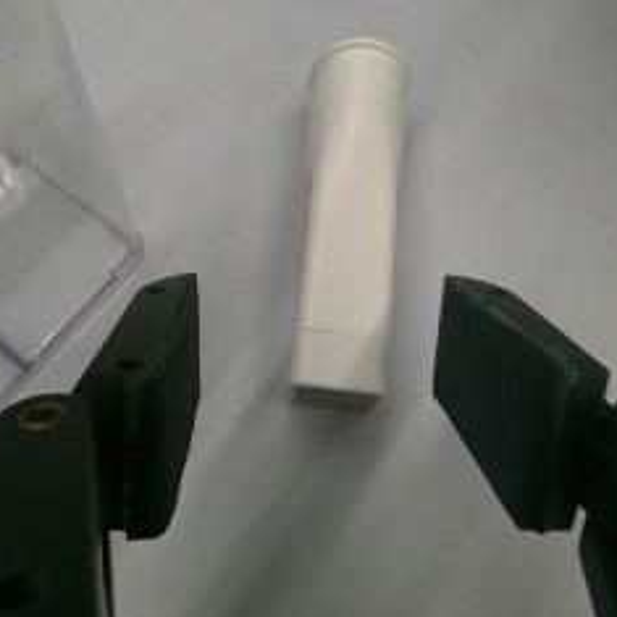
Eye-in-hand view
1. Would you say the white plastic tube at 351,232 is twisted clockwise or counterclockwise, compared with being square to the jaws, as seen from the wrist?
Clockwise.
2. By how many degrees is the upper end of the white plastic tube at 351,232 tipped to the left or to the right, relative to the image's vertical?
4 degrees to the right.
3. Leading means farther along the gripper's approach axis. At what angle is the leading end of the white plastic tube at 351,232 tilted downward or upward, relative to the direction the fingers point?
50 degrees upward.
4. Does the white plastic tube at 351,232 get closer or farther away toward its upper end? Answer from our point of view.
Farther away.
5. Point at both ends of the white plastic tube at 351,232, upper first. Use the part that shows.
365,41 and 338,408
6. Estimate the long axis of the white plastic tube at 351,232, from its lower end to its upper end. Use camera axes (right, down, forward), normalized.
(0.09, -0.91, 0.39)
